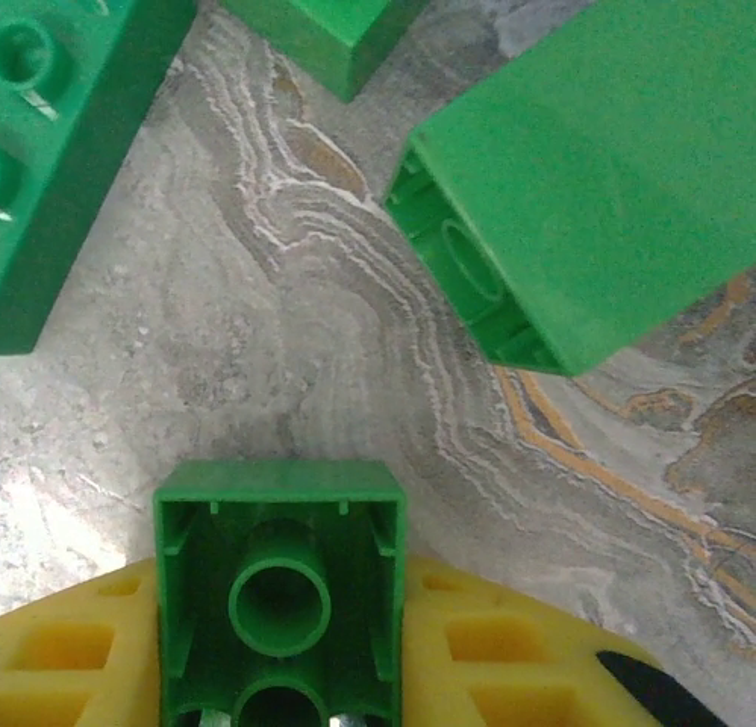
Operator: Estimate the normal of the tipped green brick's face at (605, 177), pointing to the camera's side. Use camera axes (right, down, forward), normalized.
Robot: x=0.07, y=0.04, z=-1.00
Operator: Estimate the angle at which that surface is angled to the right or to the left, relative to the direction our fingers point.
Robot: 6 degrees to the left
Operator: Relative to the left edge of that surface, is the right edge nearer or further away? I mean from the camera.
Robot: further away
